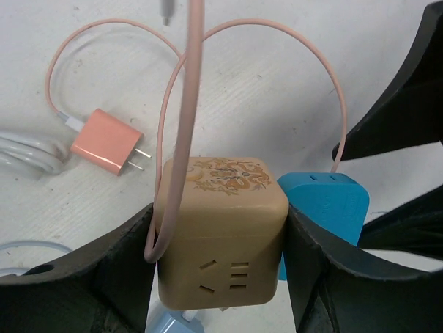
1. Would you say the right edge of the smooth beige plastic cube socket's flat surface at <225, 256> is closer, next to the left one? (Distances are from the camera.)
no
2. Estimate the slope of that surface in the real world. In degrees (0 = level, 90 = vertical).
22°
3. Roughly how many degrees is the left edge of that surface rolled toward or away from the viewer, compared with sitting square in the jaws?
9° toward
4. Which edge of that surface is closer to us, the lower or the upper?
upper
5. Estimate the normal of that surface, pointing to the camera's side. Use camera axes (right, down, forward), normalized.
x=0.12, y=0.34, z=-0.93
